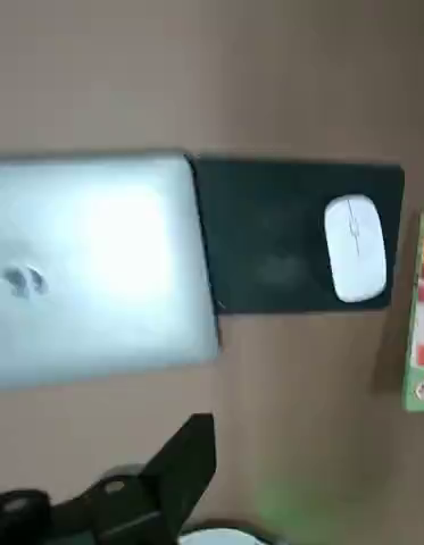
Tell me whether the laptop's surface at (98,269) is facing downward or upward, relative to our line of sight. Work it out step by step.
Normal (right, down, forward): (-0.04, 0.35, -0.94)
Result: down
